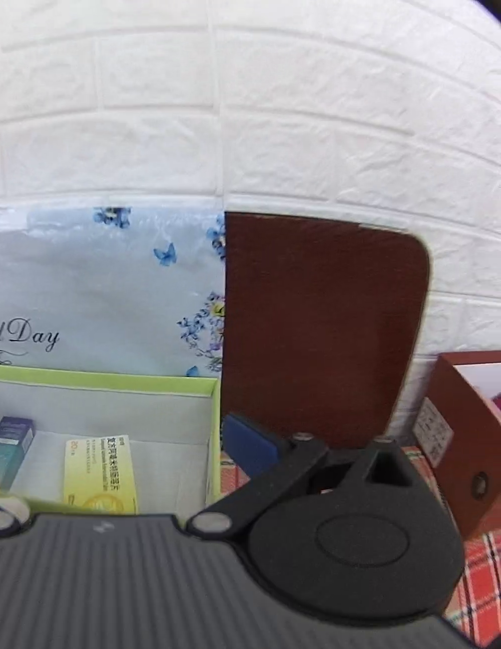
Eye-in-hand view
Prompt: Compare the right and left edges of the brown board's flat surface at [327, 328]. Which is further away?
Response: Right

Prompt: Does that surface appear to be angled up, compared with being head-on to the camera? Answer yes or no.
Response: No

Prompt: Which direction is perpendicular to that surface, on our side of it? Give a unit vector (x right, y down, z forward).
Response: [0.13, 0.40, -0.91]

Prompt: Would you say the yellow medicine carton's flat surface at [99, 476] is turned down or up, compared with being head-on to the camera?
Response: Up

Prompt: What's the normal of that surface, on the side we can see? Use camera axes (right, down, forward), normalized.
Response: [0.09, -0.89, -0.45]

